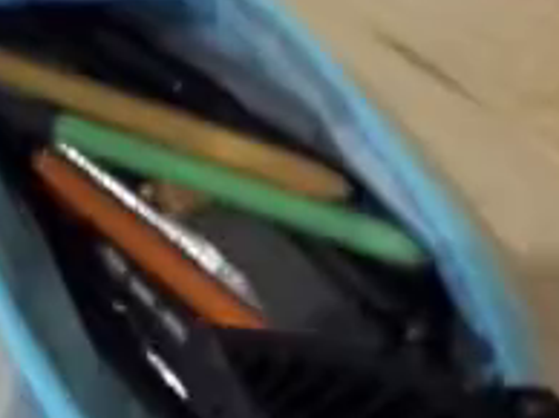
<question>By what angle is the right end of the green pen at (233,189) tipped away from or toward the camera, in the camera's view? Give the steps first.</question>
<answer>Ends: right (426,257); left (54,126)
Axis, left to right (right, down, forward): [0.93, 0.35, -0.07]
Result: Toward by 7 deg</answer>
